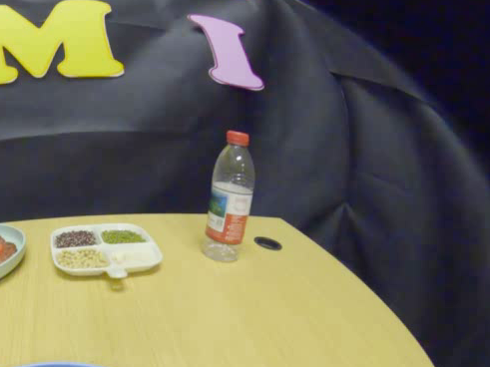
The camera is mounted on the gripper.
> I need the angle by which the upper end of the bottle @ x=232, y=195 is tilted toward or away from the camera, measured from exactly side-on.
Toward by 6 degrees.
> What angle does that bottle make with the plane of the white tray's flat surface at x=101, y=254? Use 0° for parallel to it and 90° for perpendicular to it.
81 degrees.
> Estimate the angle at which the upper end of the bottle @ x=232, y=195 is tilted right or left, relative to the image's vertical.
Right by 9 degrees.
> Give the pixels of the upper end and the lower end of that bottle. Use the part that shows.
x=238, y=131 and x=218, y=260
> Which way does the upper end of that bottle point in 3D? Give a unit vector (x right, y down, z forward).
x=0.20, y=-0.98, z=-0.05
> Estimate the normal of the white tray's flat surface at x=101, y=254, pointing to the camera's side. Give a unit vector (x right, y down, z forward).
x=0.20, y=-0.96, z=-0.20
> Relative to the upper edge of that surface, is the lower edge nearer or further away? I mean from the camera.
Nearer.
